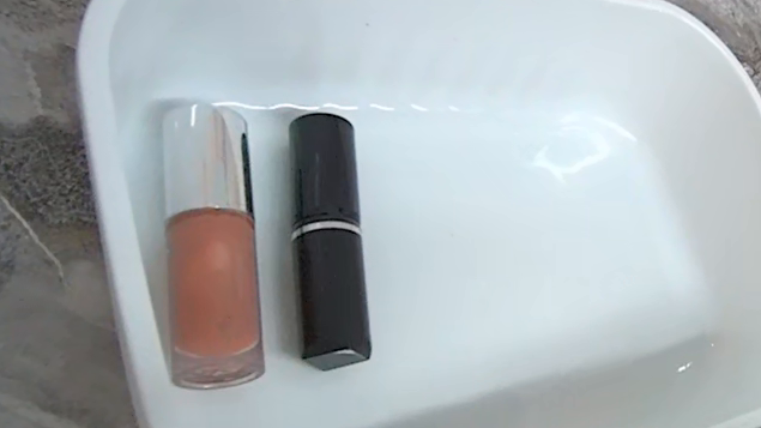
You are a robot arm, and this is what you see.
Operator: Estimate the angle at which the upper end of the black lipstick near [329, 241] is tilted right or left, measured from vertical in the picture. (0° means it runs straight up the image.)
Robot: 3° left
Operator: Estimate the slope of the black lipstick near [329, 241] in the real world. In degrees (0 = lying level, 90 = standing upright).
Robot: 1°
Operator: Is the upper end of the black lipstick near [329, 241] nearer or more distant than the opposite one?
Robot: More distant
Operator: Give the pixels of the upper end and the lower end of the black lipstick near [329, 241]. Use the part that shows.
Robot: [321, 114] and [336, 368]
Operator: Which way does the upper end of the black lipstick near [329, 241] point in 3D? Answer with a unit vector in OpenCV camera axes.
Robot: [-0.07, -0.91, 0.42]
